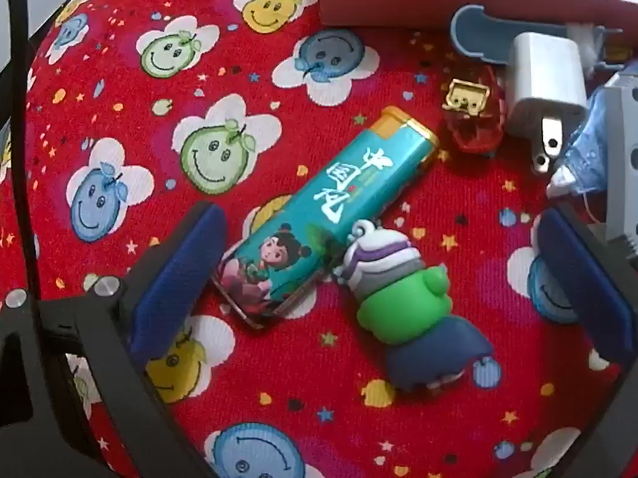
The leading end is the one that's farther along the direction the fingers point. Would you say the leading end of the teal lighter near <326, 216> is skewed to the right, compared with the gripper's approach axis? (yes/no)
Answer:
yes
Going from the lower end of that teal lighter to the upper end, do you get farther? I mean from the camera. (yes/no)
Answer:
yes
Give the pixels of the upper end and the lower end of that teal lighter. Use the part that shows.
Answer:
<417, 118> and <232, 309>
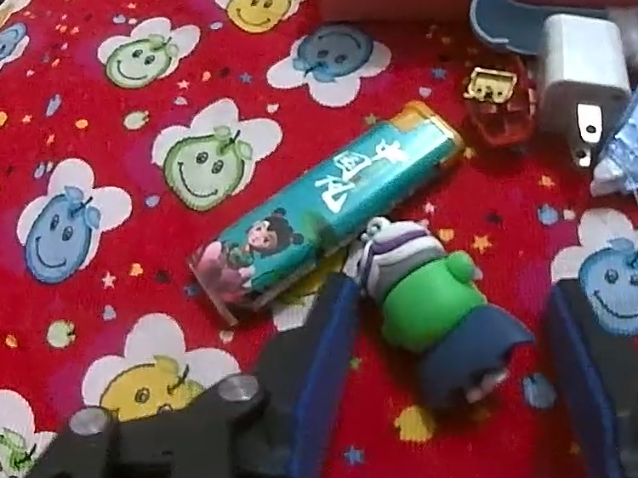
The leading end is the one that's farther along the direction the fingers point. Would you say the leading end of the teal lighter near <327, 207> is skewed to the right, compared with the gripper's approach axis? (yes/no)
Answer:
yes
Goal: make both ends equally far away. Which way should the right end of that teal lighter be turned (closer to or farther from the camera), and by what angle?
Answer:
turn it 13° closer to the camera
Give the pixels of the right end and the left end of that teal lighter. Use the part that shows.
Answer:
<448, 119> and <208, 296>
